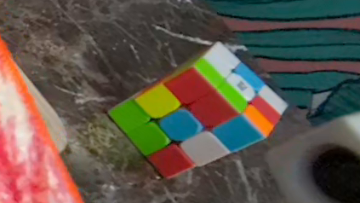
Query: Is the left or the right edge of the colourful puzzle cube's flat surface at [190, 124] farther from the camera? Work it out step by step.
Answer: Normal (right, down, forward): x=-0.23, y=0.22, z=-0.95
Result: The left edge
